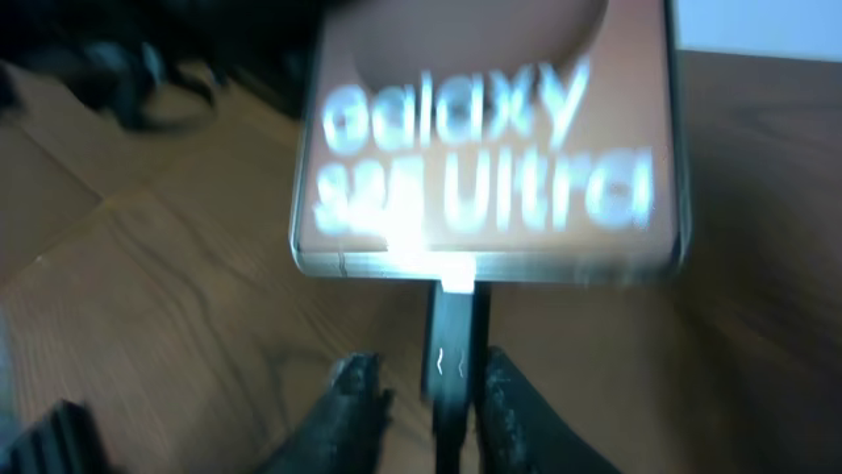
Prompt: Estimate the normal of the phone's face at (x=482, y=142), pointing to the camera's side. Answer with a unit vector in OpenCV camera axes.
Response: (-0.35, -0.18, -0.92)

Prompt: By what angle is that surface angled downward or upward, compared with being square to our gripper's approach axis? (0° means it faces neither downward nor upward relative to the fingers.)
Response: 35° up.

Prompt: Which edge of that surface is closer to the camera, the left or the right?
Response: Right.

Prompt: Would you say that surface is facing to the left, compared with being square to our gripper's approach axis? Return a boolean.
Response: True

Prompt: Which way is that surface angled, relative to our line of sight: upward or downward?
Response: Up.

